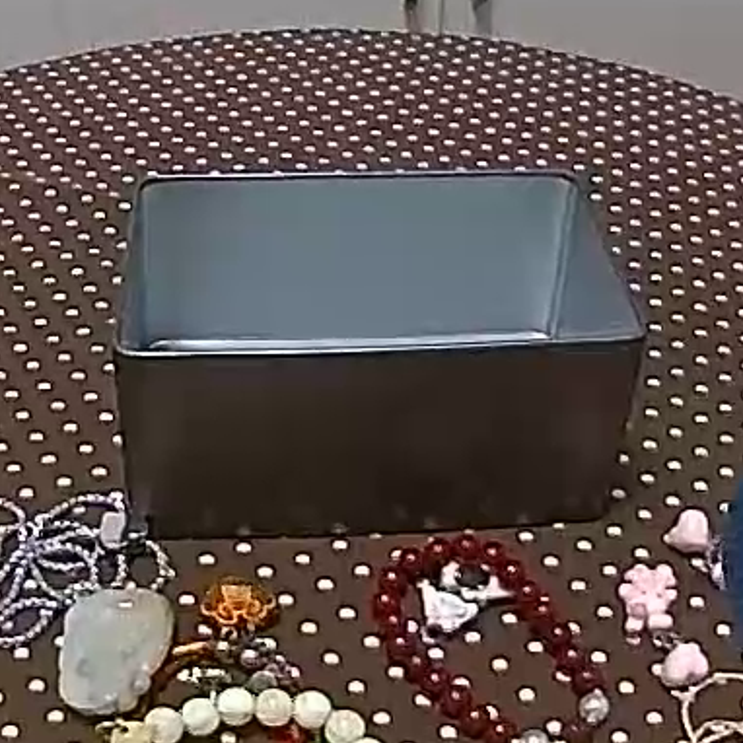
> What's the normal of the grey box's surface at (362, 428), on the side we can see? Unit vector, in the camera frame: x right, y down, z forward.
x=0.10, y=0.61, z=-0.79
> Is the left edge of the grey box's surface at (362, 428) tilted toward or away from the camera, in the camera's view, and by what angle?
Toward the camera by 7 deg
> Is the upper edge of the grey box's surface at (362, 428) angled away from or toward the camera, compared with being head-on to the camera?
Toward the camera
